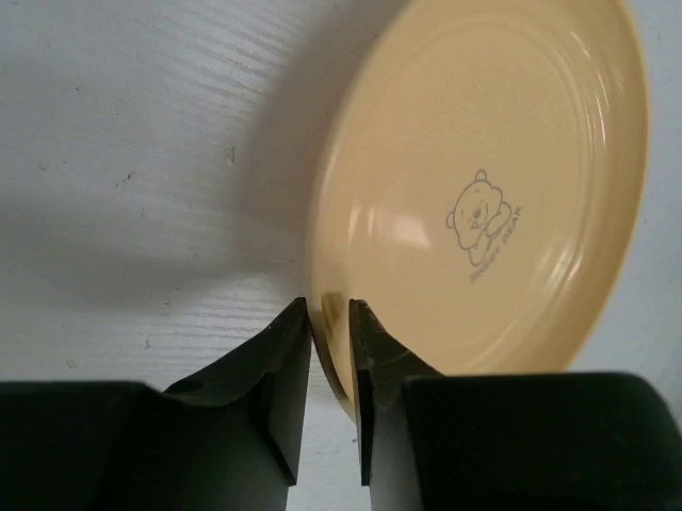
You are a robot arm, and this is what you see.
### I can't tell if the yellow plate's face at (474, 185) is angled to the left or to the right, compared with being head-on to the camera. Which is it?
Right

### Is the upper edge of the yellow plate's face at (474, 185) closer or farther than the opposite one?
Closer

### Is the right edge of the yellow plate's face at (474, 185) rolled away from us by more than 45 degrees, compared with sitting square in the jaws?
No

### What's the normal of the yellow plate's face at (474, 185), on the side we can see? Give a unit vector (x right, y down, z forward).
[0.43, 0.29, -0.85]

